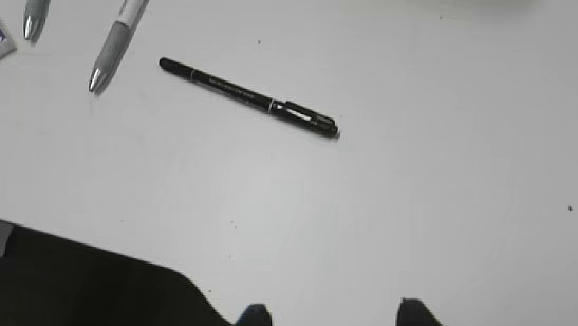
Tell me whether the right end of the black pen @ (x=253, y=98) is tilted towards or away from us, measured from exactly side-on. Towards.
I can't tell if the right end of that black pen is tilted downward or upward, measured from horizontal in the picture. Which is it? Down.
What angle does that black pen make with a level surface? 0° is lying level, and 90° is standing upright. 1 degree.
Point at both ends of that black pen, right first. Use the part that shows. (x=339, y=131) and (x=158, y=62)
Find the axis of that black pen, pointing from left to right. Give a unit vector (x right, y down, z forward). x=0.89, y=0.35, z=-0.29
